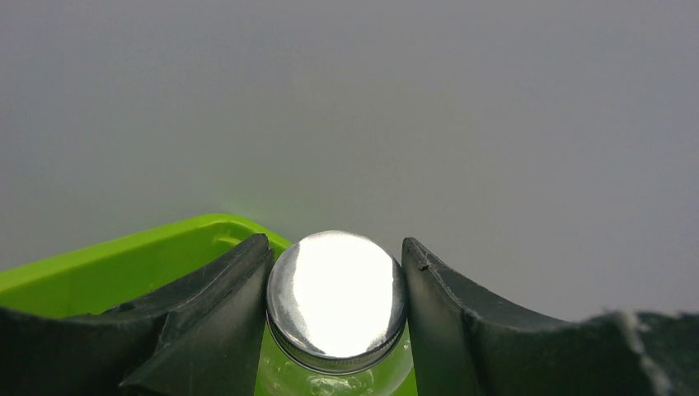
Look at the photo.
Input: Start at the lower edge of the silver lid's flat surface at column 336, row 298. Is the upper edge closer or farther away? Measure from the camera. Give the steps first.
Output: Normal (right, down, forward): (0.07, -0.67, -0.74)
Result: farther away
